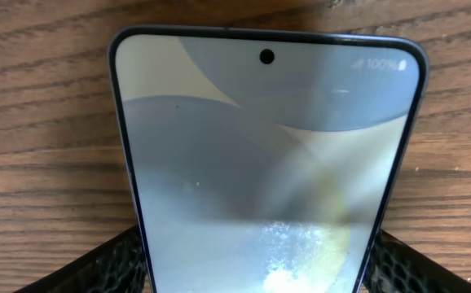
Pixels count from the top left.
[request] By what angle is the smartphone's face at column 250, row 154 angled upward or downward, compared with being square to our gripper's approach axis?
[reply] 1 degree down
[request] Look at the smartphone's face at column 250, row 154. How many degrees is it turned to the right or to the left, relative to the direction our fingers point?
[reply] 2 degrees left
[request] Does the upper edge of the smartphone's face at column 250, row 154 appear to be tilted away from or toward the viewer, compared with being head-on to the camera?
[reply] toward
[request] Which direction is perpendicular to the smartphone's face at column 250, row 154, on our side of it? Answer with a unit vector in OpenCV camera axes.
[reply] [-0.12, 0.45, -0.88]
